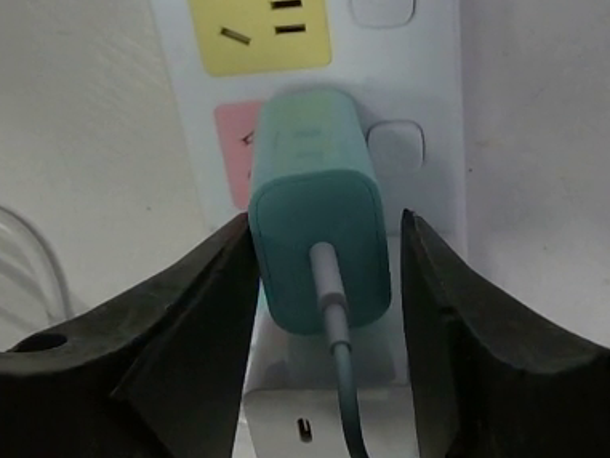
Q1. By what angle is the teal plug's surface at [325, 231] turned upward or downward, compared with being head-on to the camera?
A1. Downward by 29 degrees.

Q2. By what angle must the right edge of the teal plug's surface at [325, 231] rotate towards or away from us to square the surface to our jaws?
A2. Turn it towards us by 5 degrees.

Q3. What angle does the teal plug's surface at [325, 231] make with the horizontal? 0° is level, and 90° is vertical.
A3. 10 degrees.

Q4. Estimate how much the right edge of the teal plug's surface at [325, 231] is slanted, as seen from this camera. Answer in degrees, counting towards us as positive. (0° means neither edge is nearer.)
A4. -3

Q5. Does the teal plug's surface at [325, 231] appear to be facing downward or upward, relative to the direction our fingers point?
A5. Upward.

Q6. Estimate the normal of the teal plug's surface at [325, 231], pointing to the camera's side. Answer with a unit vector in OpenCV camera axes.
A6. (0.02, 0.47, -0.88)

